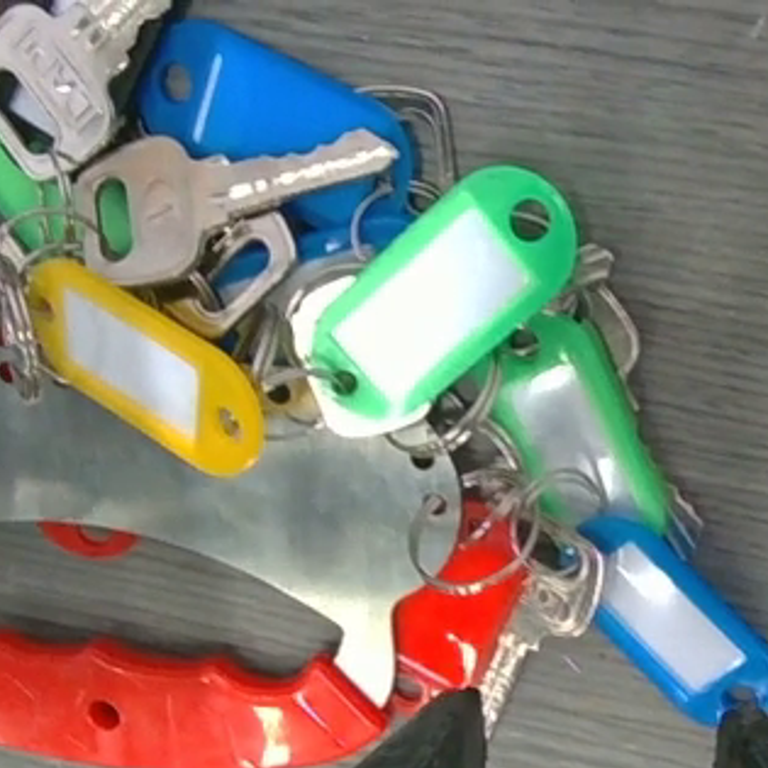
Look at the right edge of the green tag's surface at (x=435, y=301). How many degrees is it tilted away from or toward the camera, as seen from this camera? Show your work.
Normal (right, down, forward): [-0.17, 0.16, -0.97]
Result: toward by 7°

